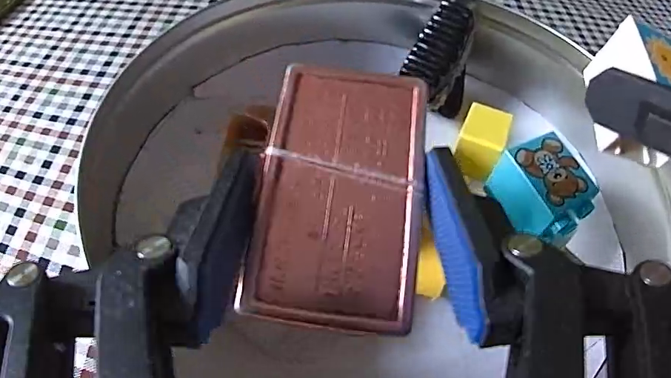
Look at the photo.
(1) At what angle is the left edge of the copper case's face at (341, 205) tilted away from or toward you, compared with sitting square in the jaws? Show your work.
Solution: Normal (right, down, forward): (0.06, -0.34, -0.94)
Line between the fingertips: (1.00, 0.00, 0.01)
Result: toward me by 3°
